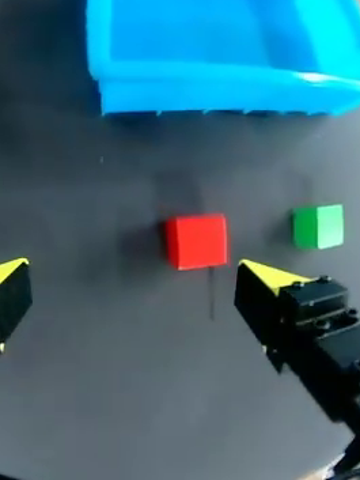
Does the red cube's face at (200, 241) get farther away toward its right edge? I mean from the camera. Yes.
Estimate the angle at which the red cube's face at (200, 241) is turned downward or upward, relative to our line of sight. 4° down.
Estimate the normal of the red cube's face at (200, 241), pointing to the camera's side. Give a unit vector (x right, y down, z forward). x=0.28, y=0.07, z=-0.96
